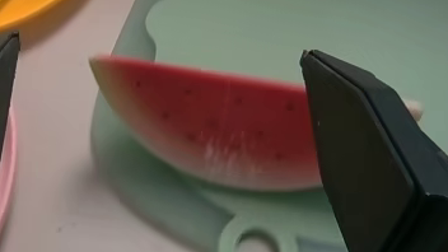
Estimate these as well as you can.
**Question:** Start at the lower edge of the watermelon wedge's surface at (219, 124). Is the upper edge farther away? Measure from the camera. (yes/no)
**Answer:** no

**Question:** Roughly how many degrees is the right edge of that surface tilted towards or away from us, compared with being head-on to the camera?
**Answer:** 14° towards

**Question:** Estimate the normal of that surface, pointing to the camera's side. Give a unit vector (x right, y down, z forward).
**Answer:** [-0.17, 0.66, -0.73]

